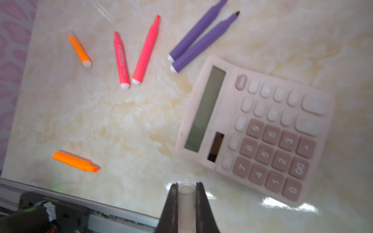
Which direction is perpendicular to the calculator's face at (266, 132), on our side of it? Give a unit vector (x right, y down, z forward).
(-0.20, -0.11, -0.97)
